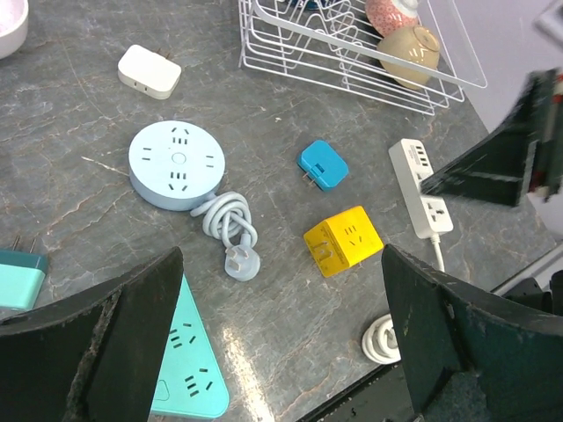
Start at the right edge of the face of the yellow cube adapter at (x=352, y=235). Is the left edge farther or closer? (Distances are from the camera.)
Closer.

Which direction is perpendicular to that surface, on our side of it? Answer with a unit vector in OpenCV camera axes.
(0.39, -0.37, -0.84)

